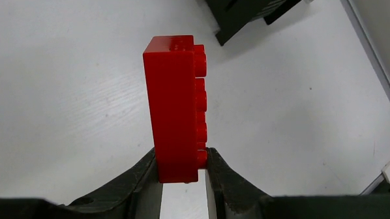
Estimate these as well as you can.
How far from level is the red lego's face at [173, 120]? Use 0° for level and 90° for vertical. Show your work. Normal (right, down, forward): [-0.04, 0.40, -0.91]
Up: [0.36, -0.19, -0.92]
Result: 42°
